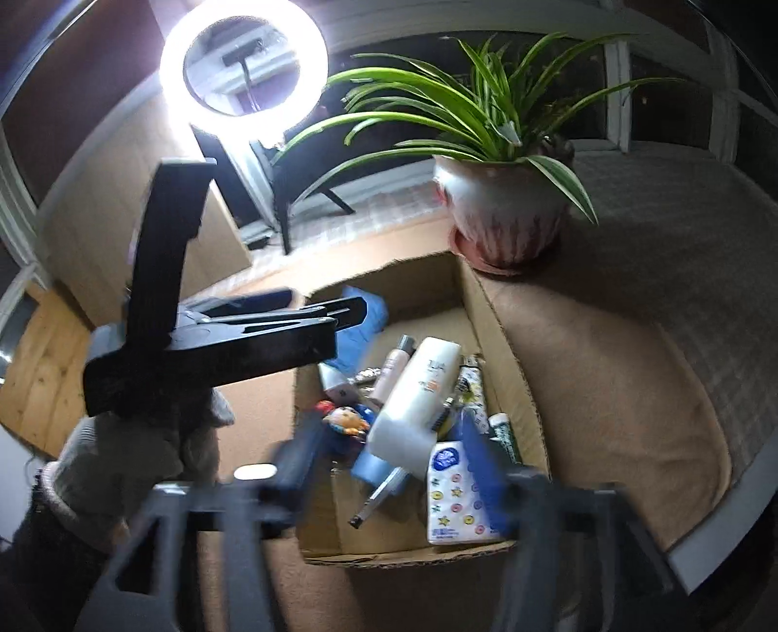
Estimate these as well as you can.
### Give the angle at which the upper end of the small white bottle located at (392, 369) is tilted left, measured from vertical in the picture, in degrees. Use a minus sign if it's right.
-28

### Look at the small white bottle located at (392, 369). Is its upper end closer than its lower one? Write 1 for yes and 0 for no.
0

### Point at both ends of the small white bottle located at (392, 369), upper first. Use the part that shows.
(410, 336) and (375, 402)

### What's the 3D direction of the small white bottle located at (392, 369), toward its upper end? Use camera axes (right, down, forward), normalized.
[0.43, -0.73, 0.53]

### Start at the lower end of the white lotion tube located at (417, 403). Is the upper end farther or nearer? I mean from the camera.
Farther

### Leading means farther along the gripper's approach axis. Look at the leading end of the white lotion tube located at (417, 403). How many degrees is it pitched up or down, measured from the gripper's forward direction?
Up by 41°

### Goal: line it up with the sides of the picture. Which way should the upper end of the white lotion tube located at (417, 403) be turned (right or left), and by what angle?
Turn it left by 21°

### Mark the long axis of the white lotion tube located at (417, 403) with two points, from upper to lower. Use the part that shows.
(441, 338) and (390, 468)

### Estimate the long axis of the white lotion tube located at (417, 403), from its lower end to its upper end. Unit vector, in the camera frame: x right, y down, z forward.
[0.38, -0.72, 0.58]

